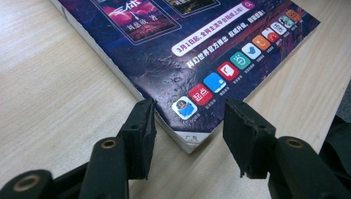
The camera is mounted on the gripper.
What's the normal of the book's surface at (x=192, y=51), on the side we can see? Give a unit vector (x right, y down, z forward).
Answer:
x=0.14, y=-0.41, z=-0.90
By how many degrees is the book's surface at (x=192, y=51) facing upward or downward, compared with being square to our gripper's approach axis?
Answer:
42 deg upward
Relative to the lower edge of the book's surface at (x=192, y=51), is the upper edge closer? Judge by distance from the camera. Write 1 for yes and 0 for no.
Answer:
0
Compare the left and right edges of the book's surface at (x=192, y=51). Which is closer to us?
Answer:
the left edge
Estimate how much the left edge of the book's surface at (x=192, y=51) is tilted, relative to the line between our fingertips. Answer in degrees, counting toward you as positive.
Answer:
8
